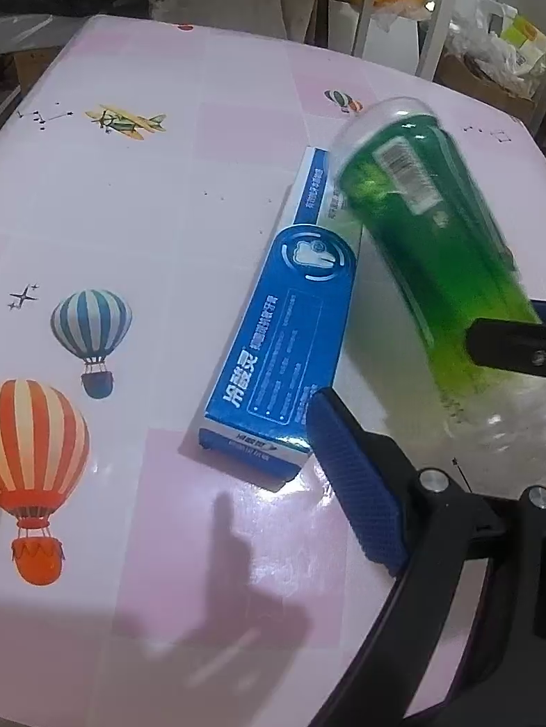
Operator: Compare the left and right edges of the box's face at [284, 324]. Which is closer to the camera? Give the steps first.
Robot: Normal (right, down, forward): (0.21, -0.46, -0.86)
Result: Left.
